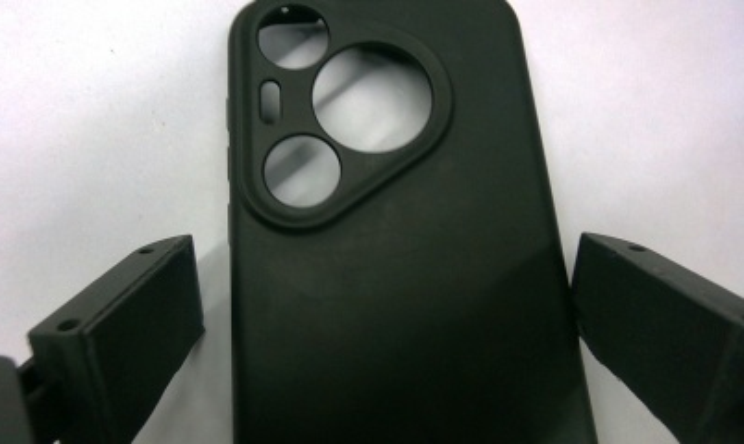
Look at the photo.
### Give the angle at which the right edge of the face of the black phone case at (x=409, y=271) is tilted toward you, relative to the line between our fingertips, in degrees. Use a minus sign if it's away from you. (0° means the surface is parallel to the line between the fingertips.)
-2

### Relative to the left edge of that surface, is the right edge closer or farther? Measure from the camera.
Farther.

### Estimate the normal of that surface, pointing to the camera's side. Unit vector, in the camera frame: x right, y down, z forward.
(0.08, -0.18, -0.98)

